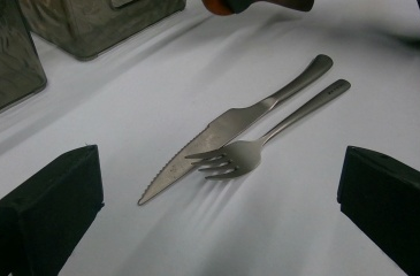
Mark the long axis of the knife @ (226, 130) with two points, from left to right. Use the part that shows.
(132, 194) and (331, 59)
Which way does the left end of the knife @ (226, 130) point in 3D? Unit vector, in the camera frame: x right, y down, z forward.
(-0.71, 0.48, -0.51)
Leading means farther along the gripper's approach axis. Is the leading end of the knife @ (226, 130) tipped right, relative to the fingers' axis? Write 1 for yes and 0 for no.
1
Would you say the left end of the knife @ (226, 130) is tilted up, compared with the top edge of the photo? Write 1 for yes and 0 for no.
0
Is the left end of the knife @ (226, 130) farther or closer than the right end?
Closer
